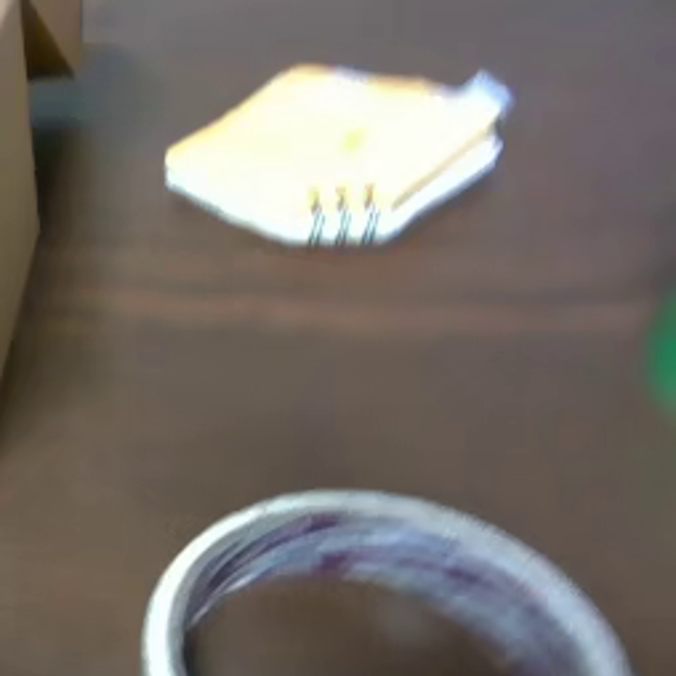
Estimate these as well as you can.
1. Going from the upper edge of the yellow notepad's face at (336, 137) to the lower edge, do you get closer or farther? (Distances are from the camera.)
closer
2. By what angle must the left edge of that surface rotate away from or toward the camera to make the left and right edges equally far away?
turn it 7° away from the camera
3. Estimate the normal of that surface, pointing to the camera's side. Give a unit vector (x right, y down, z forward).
x=0.11, y=-0.72, z=-0.68
